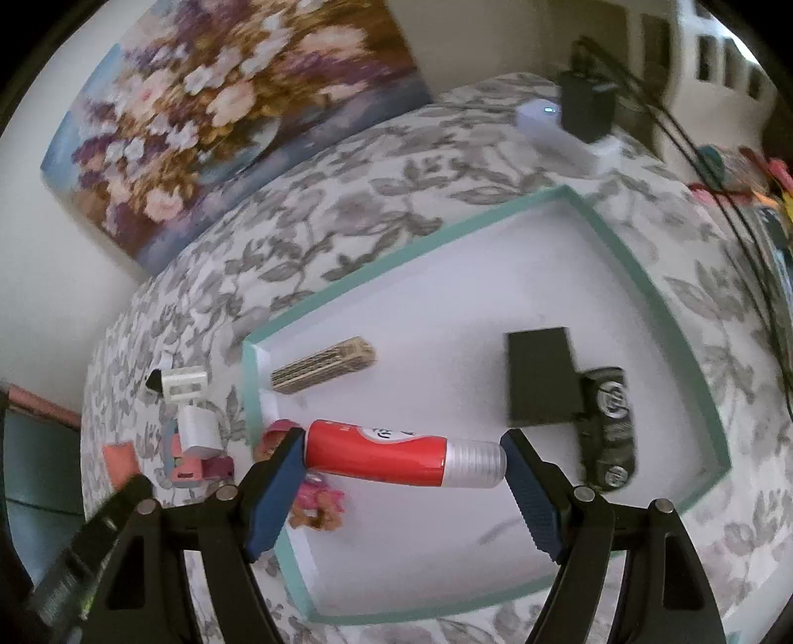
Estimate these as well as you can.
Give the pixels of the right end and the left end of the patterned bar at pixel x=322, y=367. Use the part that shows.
x=373, y=348 and x=271, y=387
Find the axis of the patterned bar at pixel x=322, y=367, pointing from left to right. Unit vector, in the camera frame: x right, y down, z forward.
x=0.91, y=-0.36, z=-0.20
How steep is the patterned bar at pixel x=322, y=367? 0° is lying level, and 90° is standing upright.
0°.
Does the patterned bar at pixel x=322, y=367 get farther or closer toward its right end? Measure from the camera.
Closer.
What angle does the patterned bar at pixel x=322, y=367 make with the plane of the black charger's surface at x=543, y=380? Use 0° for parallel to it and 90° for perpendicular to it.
2°.
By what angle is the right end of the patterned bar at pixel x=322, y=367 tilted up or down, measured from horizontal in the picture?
21° up.
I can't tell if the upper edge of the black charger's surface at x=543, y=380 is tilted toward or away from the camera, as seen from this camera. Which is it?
Away.
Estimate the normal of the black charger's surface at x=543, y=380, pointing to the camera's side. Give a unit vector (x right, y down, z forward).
x=-0.33, y=-0.47, z=-0.82
